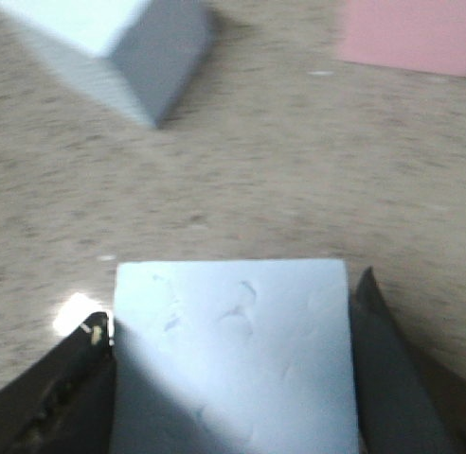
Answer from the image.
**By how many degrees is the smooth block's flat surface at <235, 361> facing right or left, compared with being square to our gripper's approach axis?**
0 degrees

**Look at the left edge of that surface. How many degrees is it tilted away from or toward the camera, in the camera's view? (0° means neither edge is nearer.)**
0 degrees

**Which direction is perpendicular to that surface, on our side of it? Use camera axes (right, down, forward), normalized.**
[0.00, -0.33, -0.94]

